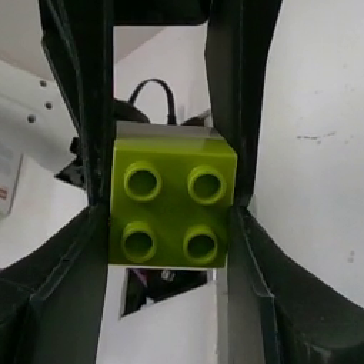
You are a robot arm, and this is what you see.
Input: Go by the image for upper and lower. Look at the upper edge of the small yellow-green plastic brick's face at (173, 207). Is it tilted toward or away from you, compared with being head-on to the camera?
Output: Toward me.
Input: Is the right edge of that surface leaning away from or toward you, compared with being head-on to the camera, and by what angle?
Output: Away from me by 3 deg.
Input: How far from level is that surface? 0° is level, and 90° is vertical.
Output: 62 deg.
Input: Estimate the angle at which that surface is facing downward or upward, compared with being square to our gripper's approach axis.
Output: Upward by 42 deg.
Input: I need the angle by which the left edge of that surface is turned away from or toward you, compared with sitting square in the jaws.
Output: Toward me by 5 deg.
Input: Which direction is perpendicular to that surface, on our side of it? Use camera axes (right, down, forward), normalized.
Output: (0.06, 0.20, -0.98)
